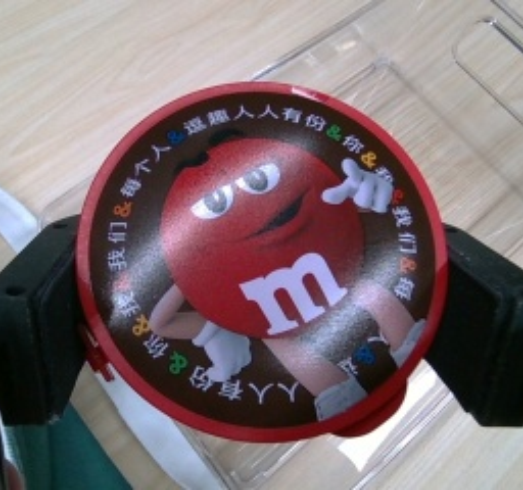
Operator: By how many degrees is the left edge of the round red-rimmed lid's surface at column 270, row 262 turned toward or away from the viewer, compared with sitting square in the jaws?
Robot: 1° toward
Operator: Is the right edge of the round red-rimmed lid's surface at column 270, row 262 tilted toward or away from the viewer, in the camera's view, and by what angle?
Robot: 7° away
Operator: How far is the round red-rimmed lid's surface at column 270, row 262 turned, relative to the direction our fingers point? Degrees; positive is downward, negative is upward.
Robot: -31
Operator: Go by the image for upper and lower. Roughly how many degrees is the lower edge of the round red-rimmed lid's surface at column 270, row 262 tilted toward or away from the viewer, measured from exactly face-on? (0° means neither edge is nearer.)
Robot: 11° toward
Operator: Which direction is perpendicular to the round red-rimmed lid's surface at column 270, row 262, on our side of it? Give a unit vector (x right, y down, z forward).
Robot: (0.10, -0.23, -0.97)
